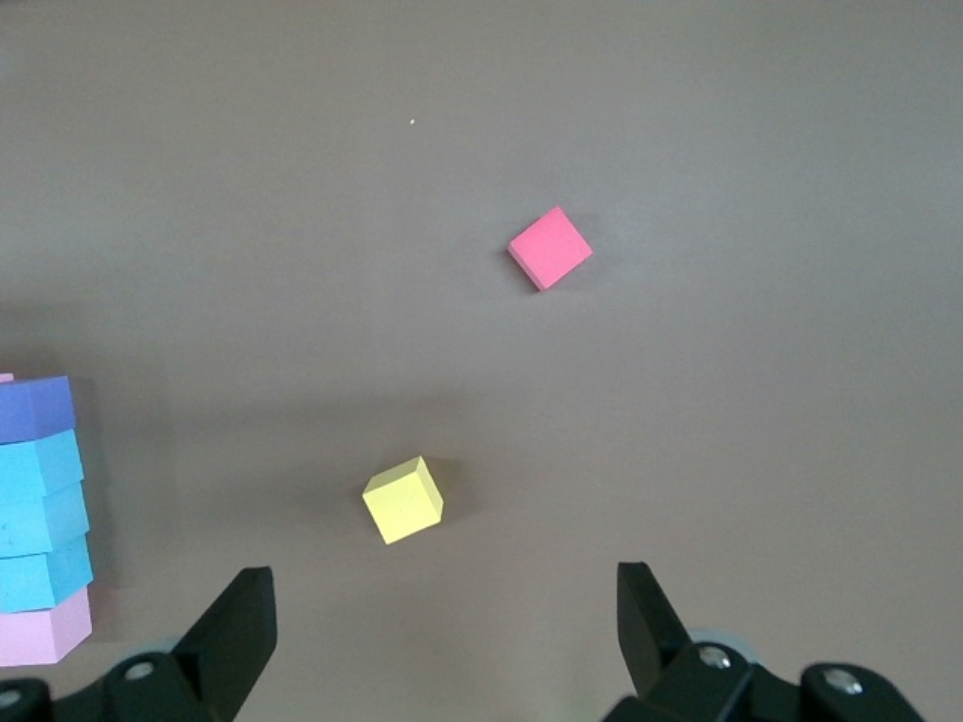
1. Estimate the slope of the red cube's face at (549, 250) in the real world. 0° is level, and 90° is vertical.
1°.
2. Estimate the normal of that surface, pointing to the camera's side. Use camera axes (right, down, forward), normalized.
x=-0.02, y=0.09, z=-1.00
